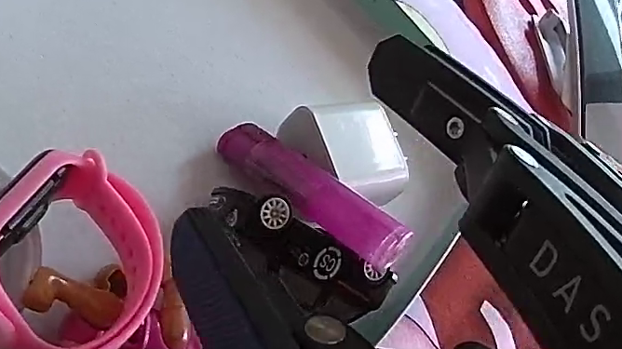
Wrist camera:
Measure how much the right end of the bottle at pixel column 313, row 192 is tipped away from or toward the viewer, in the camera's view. 24° toward
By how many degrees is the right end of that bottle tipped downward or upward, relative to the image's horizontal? 37° down
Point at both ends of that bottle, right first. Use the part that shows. column 398, row 257 and column 225, row 129
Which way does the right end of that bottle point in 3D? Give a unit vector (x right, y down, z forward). x=0.75, y=0.52, z=-0.41
